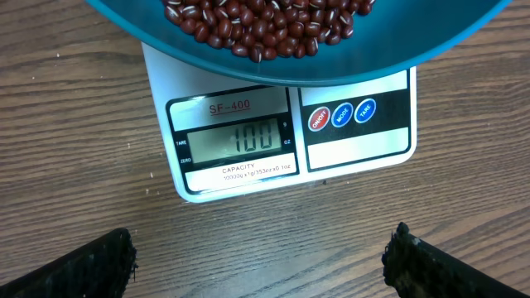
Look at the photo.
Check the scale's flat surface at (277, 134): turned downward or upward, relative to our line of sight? down
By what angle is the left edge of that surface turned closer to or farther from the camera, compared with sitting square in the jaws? closer by 7 degrees
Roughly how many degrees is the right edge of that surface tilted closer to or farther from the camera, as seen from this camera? farther by 10 degrees
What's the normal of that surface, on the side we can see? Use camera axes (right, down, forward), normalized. x=0.12, y=0.23, z=-0.97
